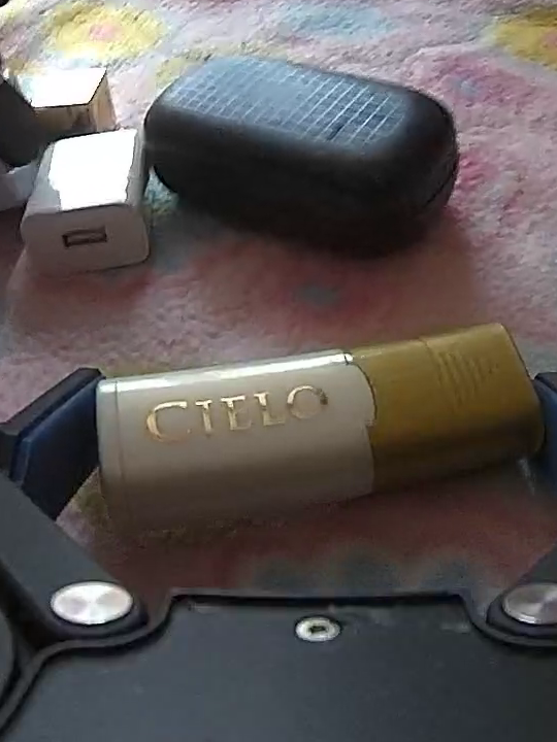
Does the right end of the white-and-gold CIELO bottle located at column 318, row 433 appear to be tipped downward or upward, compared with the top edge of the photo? up
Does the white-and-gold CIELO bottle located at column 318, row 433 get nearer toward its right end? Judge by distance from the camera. no
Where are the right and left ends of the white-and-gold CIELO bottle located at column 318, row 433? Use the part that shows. column 537, row 384 and column 97, row 469
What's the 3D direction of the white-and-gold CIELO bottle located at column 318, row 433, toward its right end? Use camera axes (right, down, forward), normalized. x=0.98, y=-0.18, z=0.09
